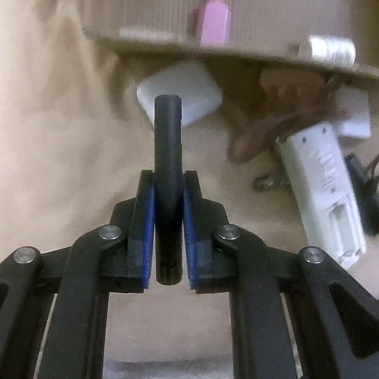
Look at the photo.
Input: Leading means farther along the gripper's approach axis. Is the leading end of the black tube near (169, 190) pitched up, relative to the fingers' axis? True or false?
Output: True.
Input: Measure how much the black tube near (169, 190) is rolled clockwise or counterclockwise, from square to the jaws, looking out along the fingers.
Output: 0°.
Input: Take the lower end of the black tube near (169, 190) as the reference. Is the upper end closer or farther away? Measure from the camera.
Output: Closer.
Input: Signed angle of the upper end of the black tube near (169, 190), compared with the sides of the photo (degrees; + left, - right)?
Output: 0
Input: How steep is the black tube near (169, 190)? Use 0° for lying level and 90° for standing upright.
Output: 4°.
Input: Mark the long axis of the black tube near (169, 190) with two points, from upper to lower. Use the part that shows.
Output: (169, 95) and (168, 284)
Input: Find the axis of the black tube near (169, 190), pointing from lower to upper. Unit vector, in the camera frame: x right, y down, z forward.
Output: x=0.01, y=-0.99, z=-0.15
